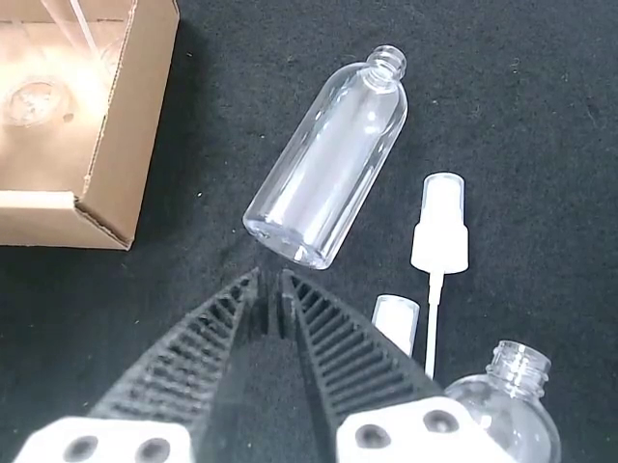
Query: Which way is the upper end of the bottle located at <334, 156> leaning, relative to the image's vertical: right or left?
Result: Right
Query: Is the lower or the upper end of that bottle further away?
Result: Upper
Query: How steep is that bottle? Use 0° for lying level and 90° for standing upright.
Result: 3°
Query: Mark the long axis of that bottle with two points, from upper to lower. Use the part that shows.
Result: <395, 48> and <279, 254>
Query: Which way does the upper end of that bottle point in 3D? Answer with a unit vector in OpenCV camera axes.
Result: x=0.45, y=-0.83, z=0.33
